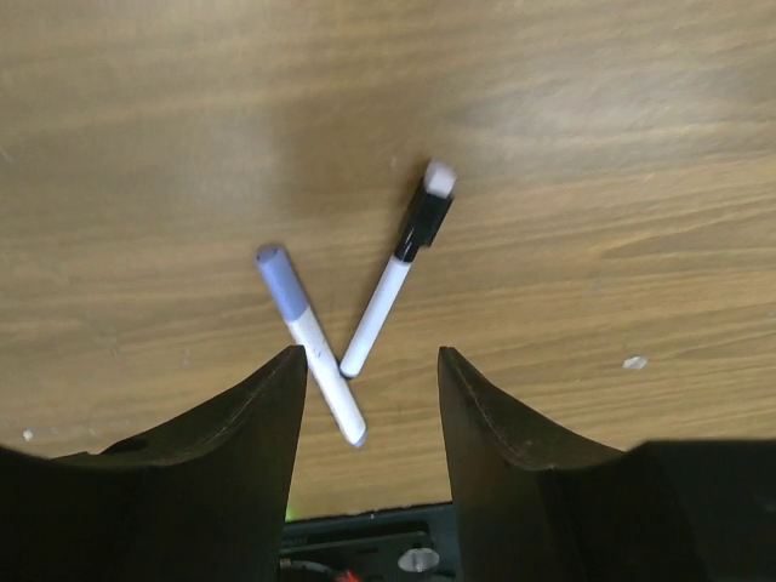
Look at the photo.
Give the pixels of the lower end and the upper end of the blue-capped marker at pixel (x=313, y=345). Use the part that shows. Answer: (x=363, y=444) and (x=264, y=247)
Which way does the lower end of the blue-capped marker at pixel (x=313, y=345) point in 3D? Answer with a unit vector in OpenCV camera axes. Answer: [0.27, 0.78, 0.57]
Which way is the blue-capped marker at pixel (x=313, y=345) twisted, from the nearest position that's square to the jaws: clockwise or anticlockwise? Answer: anticlockwise
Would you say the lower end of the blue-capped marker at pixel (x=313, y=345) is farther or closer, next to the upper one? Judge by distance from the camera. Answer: farther
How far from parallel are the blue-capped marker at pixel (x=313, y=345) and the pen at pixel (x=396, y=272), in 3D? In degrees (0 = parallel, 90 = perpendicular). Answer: 37°
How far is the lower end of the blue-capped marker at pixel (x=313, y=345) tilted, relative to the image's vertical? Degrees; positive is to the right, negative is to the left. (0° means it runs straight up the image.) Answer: 27
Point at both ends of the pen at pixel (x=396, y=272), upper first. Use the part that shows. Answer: (x=448, y=166) and (x=346, y=376)
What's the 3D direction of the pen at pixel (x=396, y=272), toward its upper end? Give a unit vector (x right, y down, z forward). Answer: [0.37, -0.75, -0.55]
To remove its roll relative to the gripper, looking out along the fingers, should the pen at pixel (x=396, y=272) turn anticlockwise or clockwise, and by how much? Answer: turn it anticlockwise by 23°
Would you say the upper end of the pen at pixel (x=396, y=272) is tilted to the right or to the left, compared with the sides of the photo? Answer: to the right
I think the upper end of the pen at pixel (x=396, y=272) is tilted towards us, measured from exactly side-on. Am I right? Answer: yes
